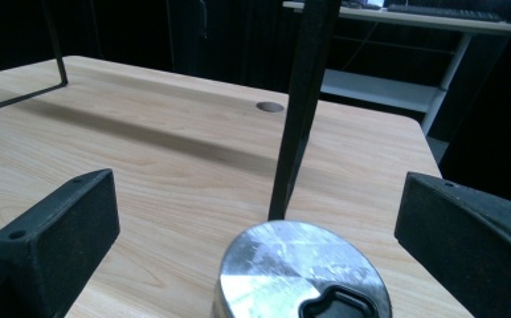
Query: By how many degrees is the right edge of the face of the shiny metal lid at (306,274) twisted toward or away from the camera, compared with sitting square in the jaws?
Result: Away by 3°
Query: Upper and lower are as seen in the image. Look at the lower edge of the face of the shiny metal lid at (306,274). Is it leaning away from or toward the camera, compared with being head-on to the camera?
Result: Toward
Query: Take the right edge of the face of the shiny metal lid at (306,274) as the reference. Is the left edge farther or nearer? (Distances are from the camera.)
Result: Nearer
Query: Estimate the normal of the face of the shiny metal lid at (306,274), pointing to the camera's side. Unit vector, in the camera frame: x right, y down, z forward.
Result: x=0.11, y=-0.82, z=-0.57
